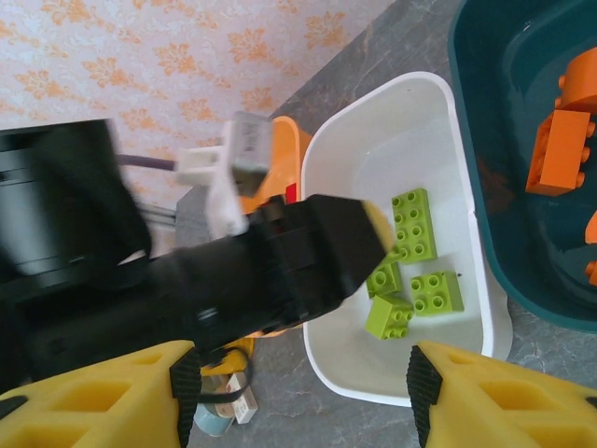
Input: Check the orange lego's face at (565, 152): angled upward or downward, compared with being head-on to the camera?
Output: Up
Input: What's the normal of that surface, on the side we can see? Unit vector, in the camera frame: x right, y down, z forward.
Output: x=-0.47, y=-0.11, z=-0.88
